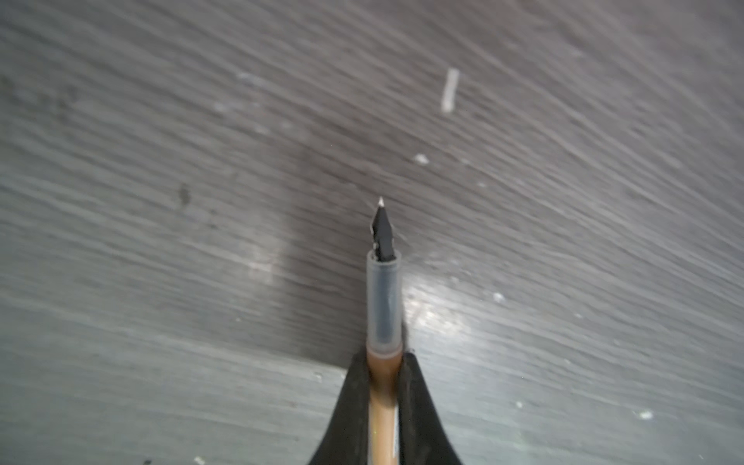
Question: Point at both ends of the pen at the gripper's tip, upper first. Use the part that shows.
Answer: column 382, row 197 and column 386, row 464

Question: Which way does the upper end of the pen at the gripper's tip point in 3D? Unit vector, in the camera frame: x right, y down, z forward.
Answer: (-0.02, -0.96, -0.27)

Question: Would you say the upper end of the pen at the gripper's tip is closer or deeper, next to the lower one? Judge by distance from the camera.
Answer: closer

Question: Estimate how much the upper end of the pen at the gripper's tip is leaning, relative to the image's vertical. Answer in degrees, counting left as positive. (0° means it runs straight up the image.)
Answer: 1

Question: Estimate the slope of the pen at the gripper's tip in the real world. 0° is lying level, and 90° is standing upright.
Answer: 7°

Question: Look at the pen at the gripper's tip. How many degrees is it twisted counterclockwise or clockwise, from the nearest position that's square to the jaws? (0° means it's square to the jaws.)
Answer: 1° counterclockwise

